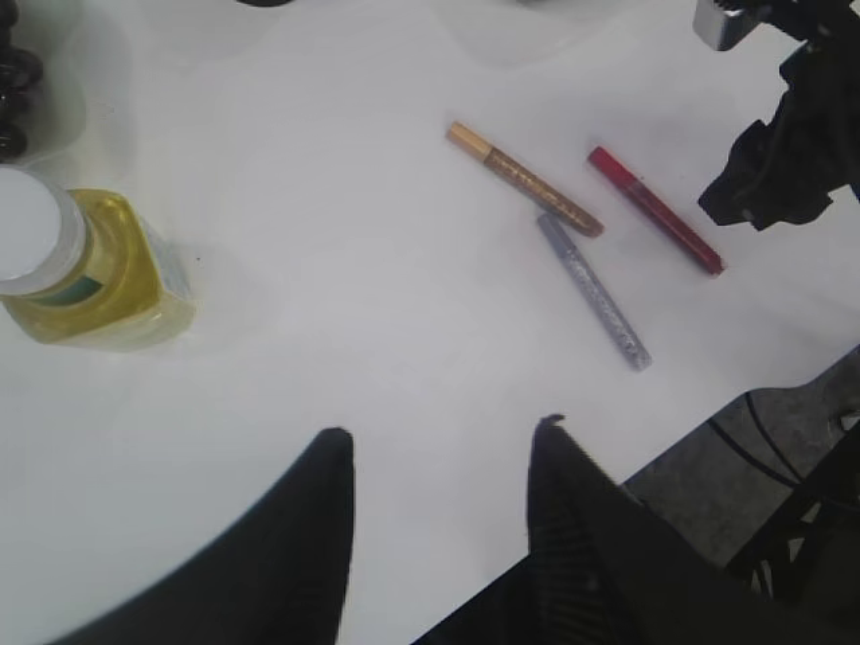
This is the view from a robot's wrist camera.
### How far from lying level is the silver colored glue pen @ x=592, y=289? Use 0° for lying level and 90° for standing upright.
1°

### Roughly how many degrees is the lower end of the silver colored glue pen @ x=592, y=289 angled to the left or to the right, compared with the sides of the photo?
to the right by 34°

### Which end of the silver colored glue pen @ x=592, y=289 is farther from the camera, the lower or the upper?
the lower end

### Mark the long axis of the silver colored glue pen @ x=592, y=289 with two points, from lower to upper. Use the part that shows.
x=645, y=368 and x=542, y=214

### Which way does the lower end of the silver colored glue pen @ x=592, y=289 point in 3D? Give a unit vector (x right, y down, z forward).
[0.56, 0.82, 0.07]

